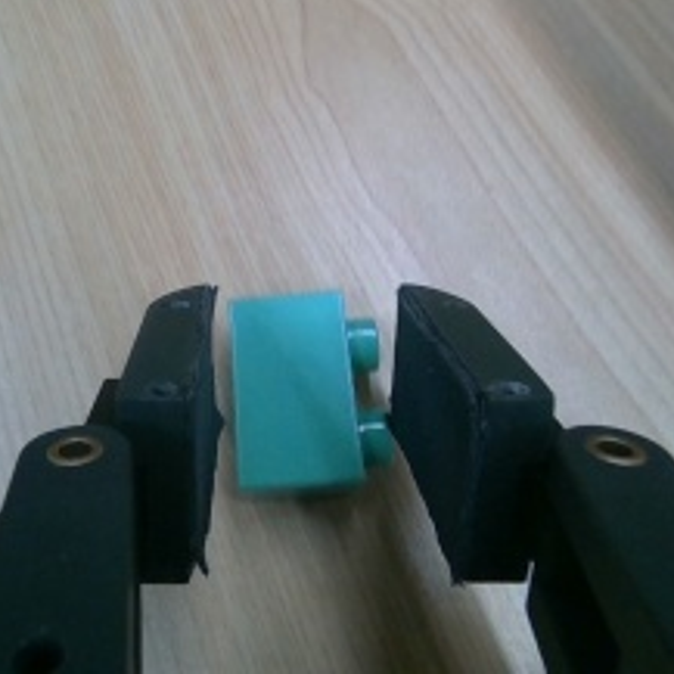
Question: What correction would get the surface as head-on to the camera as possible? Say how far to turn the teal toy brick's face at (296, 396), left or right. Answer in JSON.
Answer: {"turn": "right", "degrees": 3}

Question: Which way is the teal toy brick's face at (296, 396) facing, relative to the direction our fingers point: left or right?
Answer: Left

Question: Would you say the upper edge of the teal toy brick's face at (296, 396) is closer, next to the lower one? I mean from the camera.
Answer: No

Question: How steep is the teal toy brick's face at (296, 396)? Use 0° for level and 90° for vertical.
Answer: 6°

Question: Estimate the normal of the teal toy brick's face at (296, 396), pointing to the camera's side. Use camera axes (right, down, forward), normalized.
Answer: (0.01, -0.24, -0.97)

